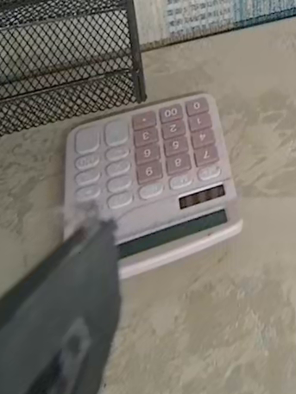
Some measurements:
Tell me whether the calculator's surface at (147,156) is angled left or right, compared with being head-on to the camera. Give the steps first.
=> Normal (right, down, forward): [-0.14, -0.61, -0.78]
Result: Left.
